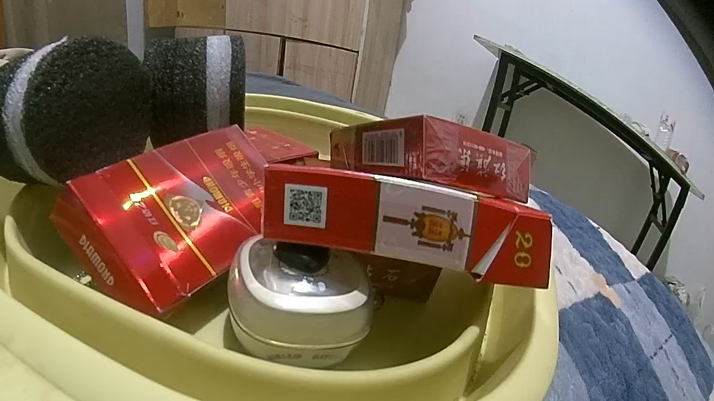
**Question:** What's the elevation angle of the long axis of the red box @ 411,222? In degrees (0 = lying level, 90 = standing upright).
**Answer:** 9 degrees

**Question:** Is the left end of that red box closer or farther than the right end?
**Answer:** closer

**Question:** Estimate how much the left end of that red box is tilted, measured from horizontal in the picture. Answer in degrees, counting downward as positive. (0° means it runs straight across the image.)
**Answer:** -13

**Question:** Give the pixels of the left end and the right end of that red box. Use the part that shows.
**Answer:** 263,198 and 551,264

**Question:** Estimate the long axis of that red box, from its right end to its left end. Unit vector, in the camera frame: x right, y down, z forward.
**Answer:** x=-0.99, y=-0.13, z=-0.08

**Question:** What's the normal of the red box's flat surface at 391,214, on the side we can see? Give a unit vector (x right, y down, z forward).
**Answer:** x=0.06, y=0.15, z=-0.99

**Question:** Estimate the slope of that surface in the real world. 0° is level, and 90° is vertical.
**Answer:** 74 degrees

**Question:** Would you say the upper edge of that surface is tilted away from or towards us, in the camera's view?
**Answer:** towards

